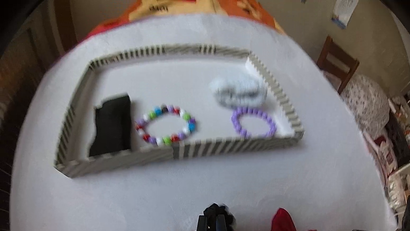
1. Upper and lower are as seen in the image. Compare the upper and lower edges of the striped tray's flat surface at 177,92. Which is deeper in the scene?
the upper edge
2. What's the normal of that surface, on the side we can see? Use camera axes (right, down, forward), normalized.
[0.16, -0.65, -0.74]
